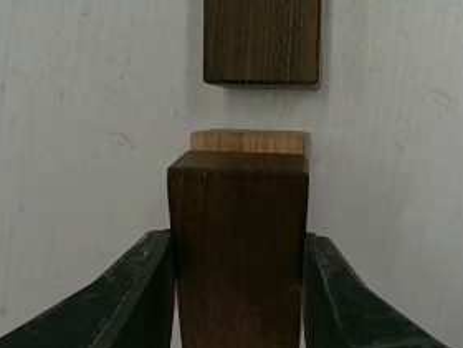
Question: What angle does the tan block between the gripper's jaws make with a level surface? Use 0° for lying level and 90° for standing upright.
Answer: 6°

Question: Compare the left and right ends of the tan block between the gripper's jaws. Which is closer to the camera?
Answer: right

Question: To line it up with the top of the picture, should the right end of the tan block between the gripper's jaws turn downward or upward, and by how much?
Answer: turn it 2° up

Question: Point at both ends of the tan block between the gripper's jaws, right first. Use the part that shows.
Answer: (310, 144) and (190, 139)

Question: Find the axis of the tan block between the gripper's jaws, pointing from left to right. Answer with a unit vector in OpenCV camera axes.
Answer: [0.96, 0.05, -0.26]

